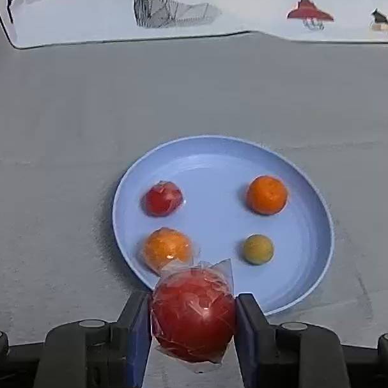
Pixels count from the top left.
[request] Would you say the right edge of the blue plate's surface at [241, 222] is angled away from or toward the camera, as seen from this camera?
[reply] Away.
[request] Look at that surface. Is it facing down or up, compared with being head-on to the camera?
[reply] Up.
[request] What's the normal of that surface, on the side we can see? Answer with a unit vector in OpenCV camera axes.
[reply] (0.09, -0.59, -0.80)
